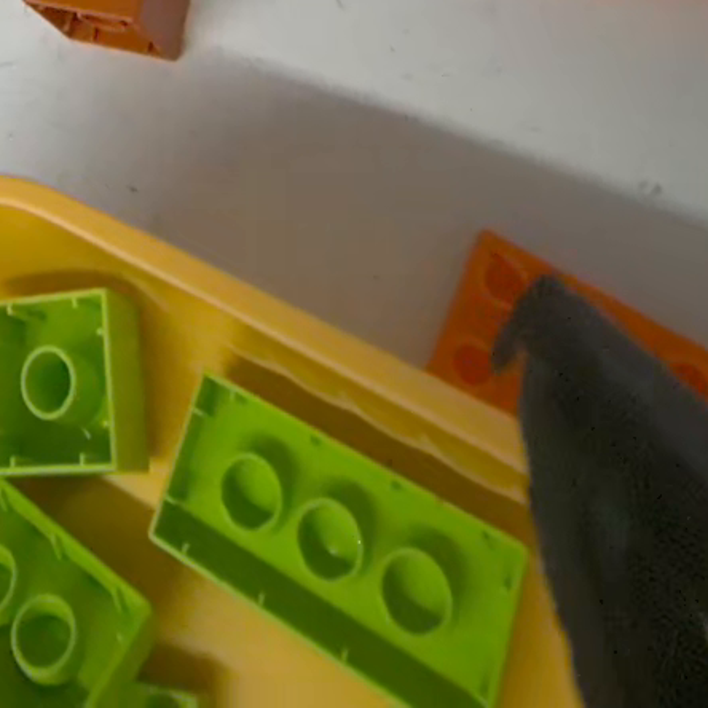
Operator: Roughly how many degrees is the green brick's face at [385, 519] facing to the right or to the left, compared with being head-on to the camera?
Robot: To the left by 10°.
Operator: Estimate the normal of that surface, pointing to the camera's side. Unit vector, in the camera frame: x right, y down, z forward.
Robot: (-0.18, -0.07, -0.98)
